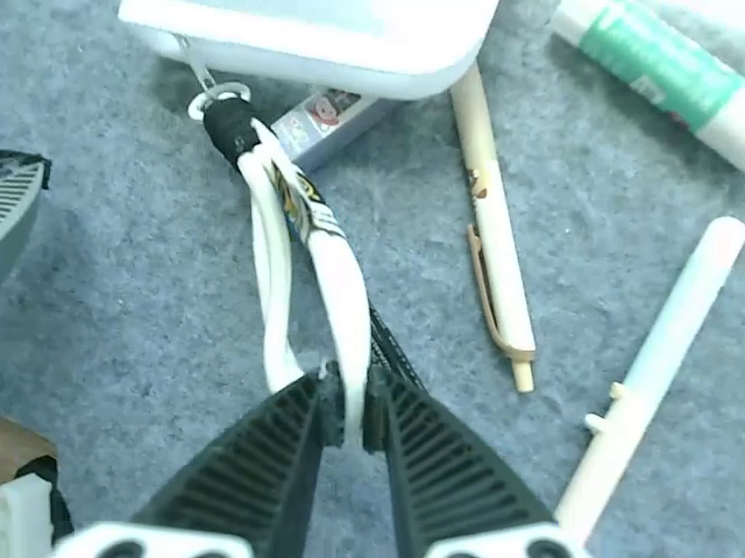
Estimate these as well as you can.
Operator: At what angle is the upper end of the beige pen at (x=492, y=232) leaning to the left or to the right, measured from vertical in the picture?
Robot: 10 deg to the left
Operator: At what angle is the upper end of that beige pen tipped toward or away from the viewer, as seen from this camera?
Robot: 6 deg away from the viewer
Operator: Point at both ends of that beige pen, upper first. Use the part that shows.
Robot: (x=464, y=66) and (x=520, y=393)
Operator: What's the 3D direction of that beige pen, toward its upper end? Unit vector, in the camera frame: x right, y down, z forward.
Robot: [-0.16, -0.99, 0.05]
